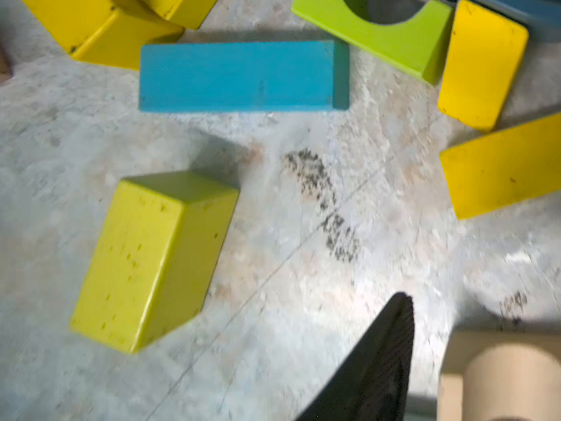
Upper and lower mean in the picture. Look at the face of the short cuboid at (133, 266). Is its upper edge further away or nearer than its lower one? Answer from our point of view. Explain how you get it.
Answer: Normal (right, down, forward): [-0.51, 0.18, -0.84]
Result: Nearer
